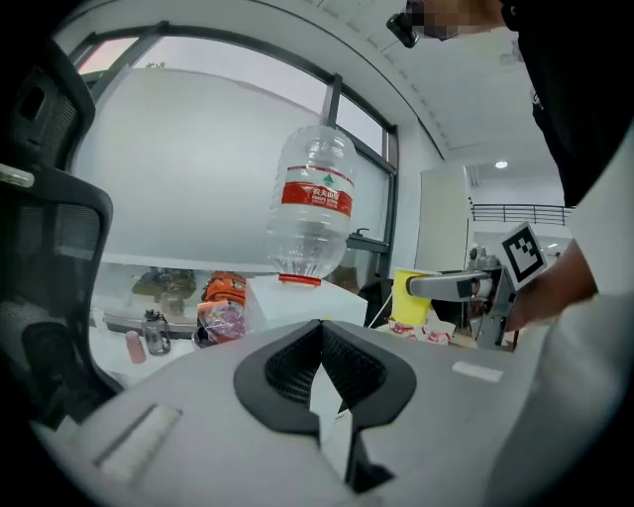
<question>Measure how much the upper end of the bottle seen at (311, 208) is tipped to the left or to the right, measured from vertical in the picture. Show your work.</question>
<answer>Ends: upper (323, 126); lower (301, 283)
Result: 8° right</answer>
